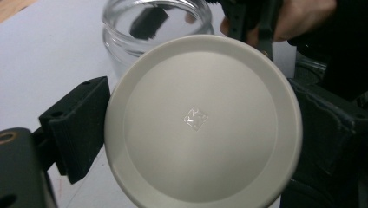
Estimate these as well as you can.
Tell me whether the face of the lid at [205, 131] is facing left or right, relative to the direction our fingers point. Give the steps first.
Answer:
Normal (right, down, forward): [-0.12, -0.21, -0.97]
Fingers: [0.00, -0.30, 0.95]
Result: Left.
